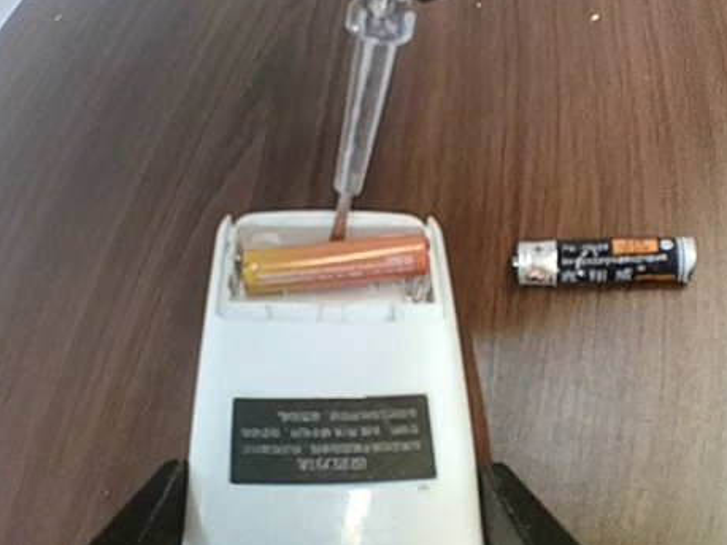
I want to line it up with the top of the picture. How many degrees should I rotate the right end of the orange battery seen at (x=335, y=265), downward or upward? Turn it down by 6°
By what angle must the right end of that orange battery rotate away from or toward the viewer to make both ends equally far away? Turn it toward the viewer by 5°
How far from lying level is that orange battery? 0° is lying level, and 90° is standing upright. 26°
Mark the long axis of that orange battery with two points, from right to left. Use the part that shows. (x=429, y=255) and (x=241, y=274)
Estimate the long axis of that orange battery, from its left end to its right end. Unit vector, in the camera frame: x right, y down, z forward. [0.98, -0.11, 0.14]
